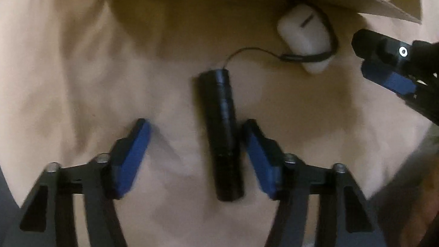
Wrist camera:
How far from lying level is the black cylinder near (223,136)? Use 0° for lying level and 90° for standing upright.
2°
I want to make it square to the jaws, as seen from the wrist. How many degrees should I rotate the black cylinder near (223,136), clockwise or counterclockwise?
Turn it 10° clockwise
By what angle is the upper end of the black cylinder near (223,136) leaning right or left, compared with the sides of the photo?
8° left
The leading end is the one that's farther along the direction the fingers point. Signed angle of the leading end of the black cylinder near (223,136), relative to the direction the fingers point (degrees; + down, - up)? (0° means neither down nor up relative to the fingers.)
-71
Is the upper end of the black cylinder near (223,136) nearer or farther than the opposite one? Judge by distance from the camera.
Nearer
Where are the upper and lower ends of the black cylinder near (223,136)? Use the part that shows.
(212,70) and (231,201)
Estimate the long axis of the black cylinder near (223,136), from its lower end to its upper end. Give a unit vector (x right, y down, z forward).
(-0.15, -0.96, -0.22)
